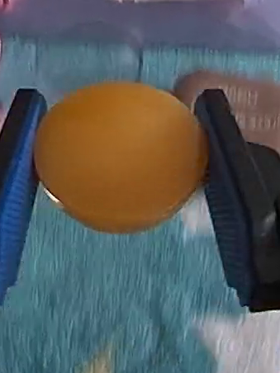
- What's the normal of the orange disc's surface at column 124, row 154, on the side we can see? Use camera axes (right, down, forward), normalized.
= x=0.07, y=-0.24, z=-0.97
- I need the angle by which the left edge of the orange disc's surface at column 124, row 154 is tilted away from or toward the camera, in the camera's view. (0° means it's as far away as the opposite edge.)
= Toward by 3°
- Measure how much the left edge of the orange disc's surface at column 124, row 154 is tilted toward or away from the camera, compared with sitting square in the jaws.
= Toward by 2°
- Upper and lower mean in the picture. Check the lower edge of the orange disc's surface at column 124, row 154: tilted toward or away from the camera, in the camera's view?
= Toward
